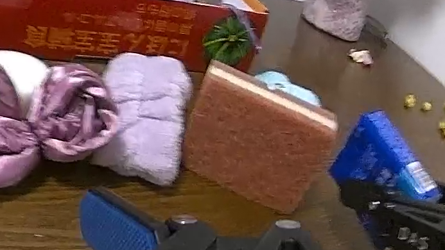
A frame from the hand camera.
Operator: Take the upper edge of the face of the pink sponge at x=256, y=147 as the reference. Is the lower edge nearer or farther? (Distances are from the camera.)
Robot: Farther
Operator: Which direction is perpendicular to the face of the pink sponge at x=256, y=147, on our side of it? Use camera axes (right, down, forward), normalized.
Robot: x=-0.16, y=0.43, z=-0.89
